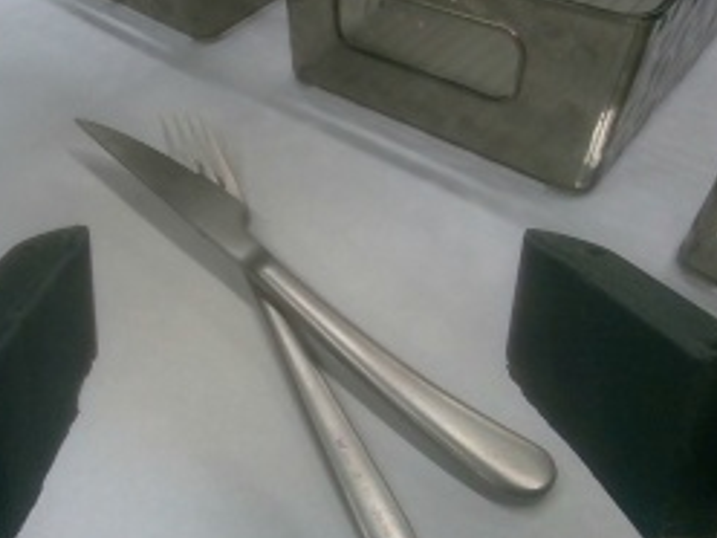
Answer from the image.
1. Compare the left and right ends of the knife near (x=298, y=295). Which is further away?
the left end
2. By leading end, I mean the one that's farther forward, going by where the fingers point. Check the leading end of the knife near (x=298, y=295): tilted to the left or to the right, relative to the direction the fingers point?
left
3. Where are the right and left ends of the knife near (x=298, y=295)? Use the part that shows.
(x=534, y=505) and (x=89, y=108)
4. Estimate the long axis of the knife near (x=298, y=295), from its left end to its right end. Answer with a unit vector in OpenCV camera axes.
[0.73, 0.59, -0.35]
